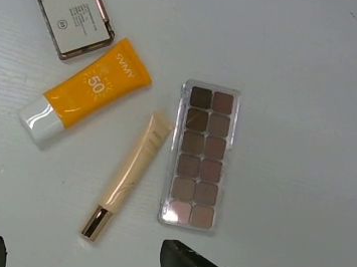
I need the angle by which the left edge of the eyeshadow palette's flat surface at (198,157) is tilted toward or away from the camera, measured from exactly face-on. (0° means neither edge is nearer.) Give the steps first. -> Normal (right, down, forward): x=0.30, y=-0.18, z=-0.94
Result: Toward by 21°
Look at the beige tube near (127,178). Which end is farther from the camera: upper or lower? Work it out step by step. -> Ends: upper (168,116); lower (86,238)
Axis, lower to upper (right, down, forward): x=0.51, y=-0.79, z=0.33
Result: Upper
